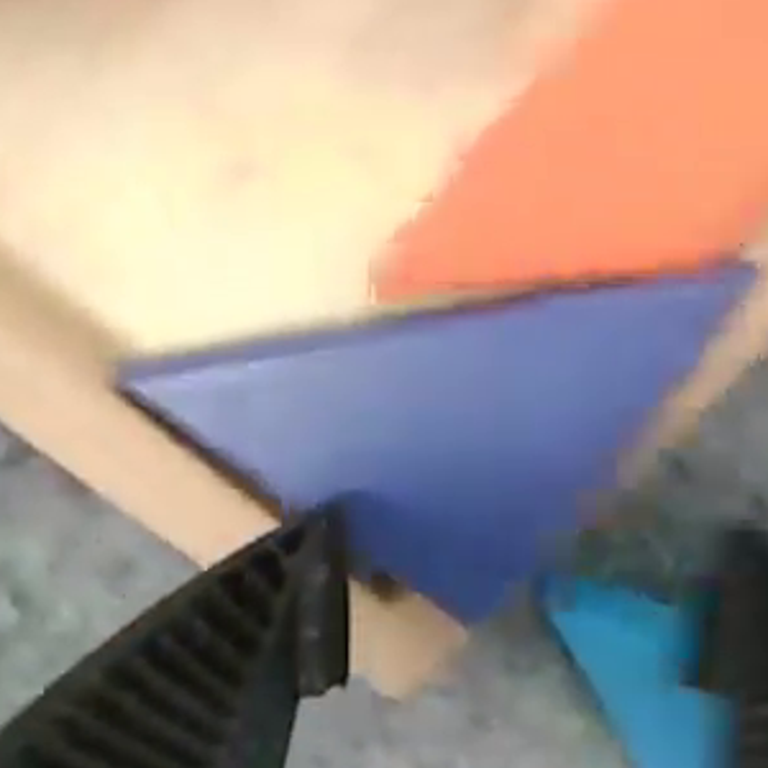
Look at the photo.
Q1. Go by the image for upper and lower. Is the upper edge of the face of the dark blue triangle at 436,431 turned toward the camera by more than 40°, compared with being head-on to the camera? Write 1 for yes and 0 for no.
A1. 0

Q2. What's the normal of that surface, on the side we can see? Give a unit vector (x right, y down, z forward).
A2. x=-0.03, y=0.36, z=-0.93

